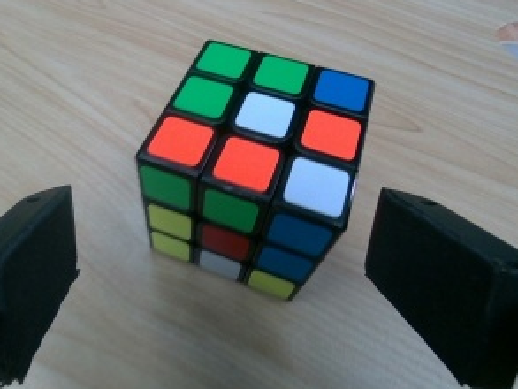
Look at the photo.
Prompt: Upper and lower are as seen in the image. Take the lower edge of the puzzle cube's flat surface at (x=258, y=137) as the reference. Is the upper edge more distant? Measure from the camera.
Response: Yes.

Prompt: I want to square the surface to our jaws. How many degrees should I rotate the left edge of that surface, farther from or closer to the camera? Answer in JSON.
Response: {"turn": "closer", "degrees": 1}

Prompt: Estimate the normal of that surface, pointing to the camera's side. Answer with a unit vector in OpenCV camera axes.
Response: (0.15, -0.53, -0.83)

